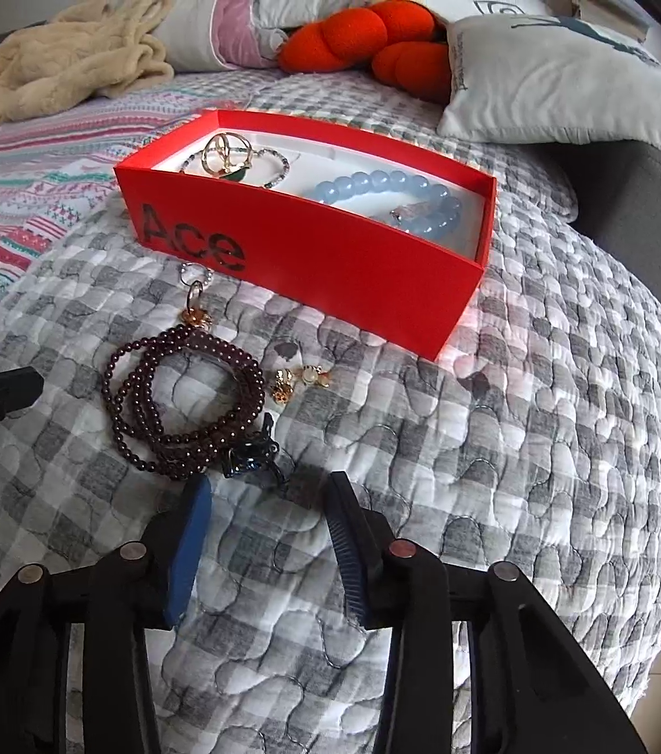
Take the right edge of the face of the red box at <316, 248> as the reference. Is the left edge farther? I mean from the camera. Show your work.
Normal (right, down, forward): (-0.43, 0.75, -0.49)
Result: Yes.
